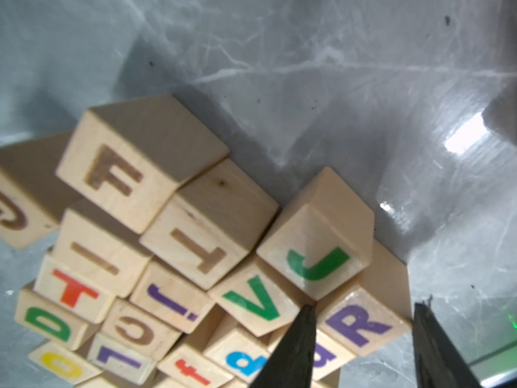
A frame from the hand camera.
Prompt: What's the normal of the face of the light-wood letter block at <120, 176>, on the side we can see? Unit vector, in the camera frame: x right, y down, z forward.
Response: (-0.40, 0.46, -0.79)

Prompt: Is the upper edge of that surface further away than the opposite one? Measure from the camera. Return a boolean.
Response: false

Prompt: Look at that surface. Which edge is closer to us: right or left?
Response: right

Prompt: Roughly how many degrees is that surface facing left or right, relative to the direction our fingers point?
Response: 4° left

